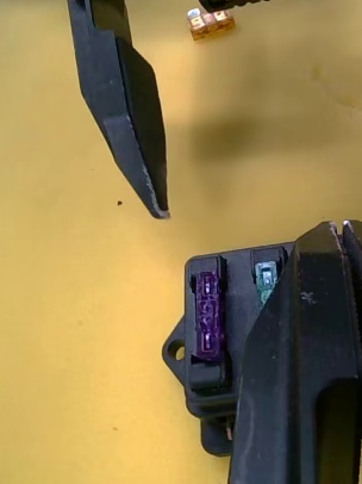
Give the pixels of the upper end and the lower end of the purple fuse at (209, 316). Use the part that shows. (207, 272) and (211, 362)
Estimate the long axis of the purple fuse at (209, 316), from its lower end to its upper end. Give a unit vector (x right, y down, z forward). [-0.02, -0.88, 0.48]
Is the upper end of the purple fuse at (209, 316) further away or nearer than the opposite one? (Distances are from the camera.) further away
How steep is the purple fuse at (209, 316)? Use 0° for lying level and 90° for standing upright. 2 degrees
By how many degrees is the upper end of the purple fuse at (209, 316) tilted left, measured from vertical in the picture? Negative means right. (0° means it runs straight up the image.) 3
